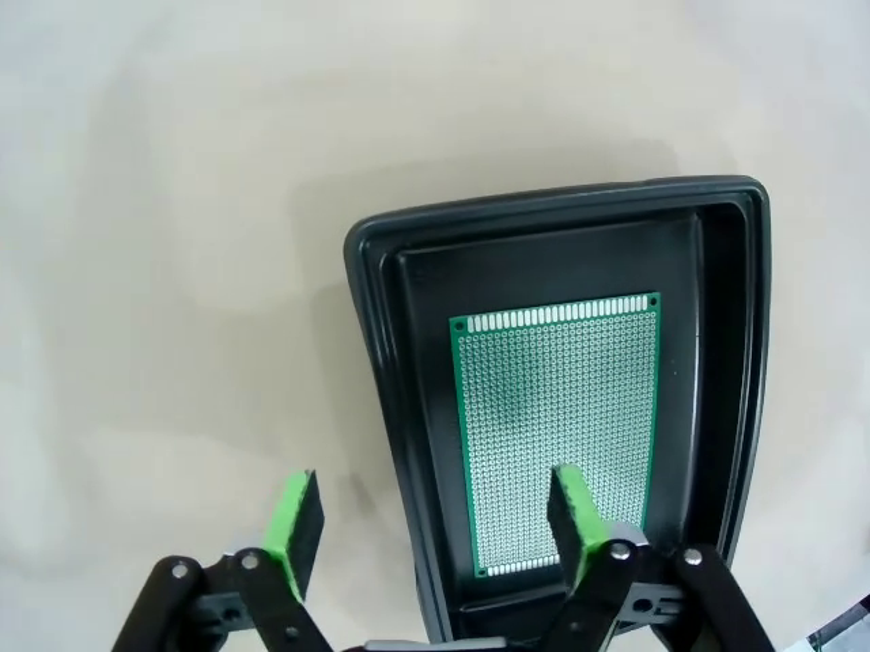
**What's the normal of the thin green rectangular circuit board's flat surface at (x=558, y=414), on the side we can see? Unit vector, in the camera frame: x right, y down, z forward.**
(0.08, 0.27, -0.96)

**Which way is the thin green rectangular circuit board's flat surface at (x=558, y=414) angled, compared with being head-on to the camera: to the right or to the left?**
To the right

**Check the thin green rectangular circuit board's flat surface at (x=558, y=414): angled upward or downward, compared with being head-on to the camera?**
Downward

